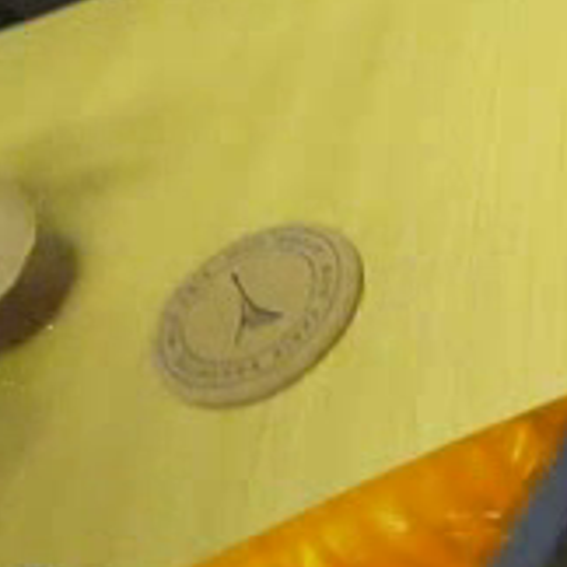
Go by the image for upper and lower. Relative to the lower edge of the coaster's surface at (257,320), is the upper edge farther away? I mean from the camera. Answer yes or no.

Yes

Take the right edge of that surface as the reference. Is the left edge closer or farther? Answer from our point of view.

Farther

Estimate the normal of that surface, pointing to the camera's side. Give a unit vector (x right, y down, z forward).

x=-0.54, y=-0.61, z=-0.58

